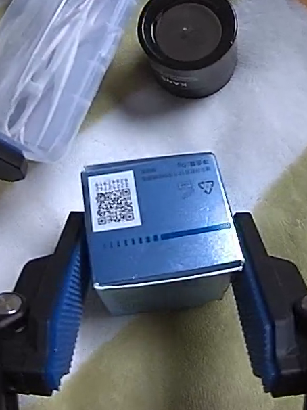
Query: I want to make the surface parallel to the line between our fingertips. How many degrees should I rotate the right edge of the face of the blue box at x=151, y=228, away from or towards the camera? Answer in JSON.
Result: {"turn": "away", "degrees": 2}
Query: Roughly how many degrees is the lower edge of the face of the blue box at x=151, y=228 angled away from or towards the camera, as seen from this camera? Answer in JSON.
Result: {"direction": "towards", "degrees": 23}
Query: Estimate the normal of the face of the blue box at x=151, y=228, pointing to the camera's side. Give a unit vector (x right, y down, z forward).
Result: x=-0.04, y=-0.44, z=-0.90
